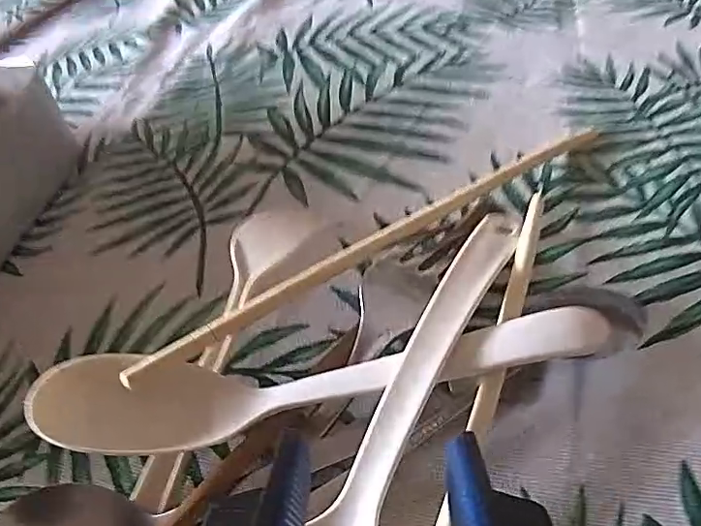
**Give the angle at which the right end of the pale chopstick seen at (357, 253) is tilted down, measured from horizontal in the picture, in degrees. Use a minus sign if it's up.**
-28

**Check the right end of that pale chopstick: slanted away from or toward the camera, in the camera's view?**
Away from the camera.

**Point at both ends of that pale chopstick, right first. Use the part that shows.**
(596, 128) and (122, 384)

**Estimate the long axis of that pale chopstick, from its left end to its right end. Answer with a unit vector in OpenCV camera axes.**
[0.80, -0.44, 0.41]

